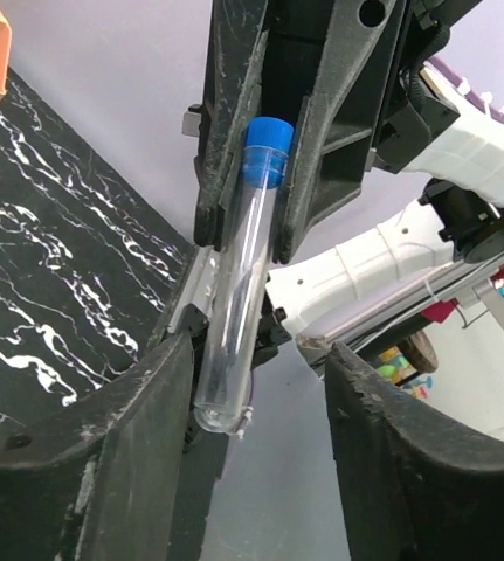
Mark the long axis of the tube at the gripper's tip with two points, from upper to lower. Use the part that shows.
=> (271, 118) and (214, 432)
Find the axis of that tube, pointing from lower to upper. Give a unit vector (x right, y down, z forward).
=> x=0.18, y=-0.98, z=0.09
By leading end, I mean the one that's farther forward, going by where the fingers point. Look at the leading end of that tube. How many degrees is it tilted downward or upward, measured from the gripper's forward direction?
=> 35° up.
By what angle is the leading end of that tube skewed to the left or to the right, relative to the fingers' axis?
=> 12° right.
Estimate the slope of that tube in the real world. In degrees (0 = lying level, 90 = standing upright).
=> 38°.
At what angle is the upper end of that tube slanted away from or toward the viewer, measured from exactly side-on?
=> 6° away.
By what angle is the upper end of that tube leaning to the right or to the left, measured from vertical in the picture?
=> 10° right.
